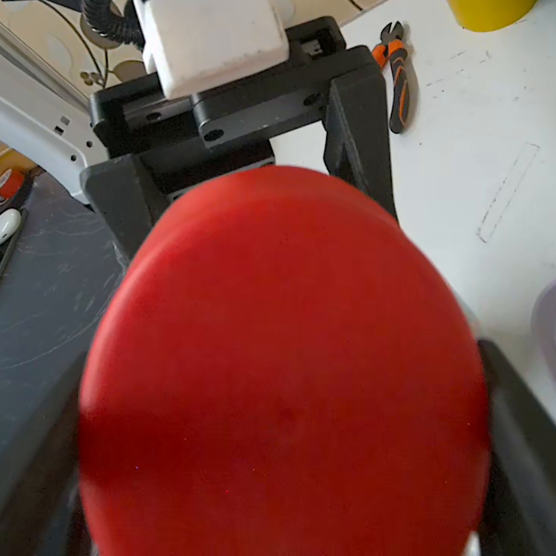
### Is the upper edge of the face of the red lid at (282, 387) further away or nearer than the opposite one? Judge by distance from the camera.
Nearer.

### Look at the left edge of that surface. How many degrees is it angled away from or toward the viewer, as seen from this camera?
3 deg toward.

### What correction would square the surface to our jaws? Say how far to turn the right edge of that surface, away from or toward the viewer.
Turn it 2 deg toward the viewer.

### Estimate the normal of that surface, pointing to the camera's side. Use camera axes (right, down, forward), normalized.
[0.05, 0.23, -0.97]

